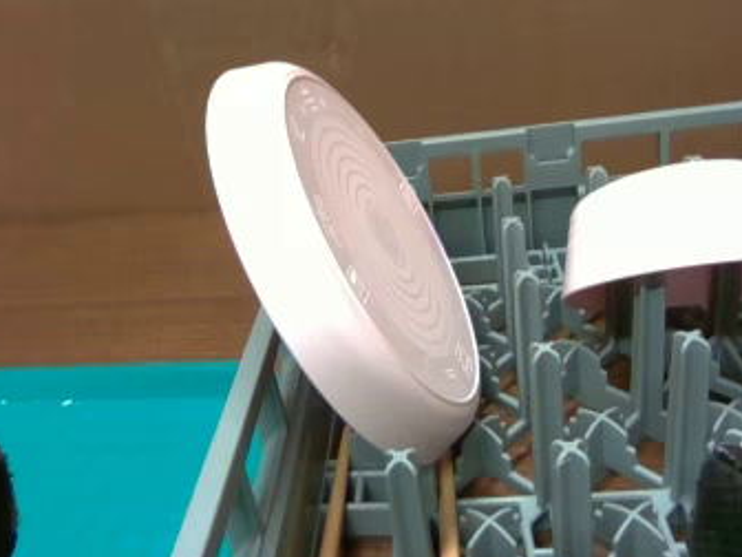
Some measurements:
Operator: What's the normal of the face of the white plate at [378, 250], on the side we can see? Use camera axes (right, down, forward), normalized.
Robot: [0.84, -0.43, -0.32]
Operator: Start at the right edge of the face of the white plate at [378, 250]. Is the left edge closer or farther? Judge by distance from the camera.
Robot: Closer.
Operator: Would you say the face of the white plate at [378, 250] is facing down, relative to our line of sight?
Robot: No.
